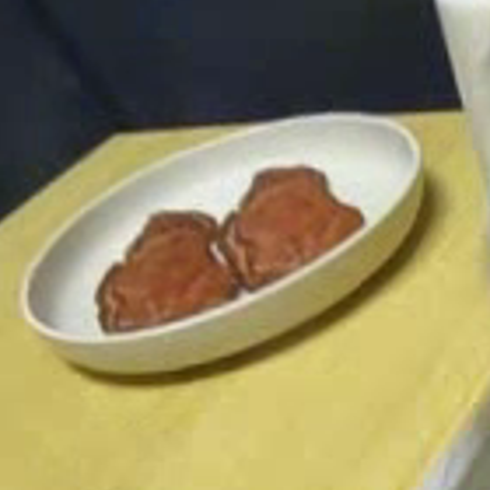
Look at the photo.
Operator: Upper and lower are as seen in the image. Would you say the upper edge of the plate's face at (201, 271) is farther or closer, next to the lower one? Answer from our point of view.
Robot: Farther
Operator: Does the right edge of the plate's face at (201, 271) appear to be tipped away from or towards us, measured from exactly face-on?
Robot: Towards
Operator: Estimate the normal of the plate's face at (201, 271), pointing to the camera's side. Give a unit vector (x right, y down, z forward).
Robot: (-0.38, -0.80, -0.47)
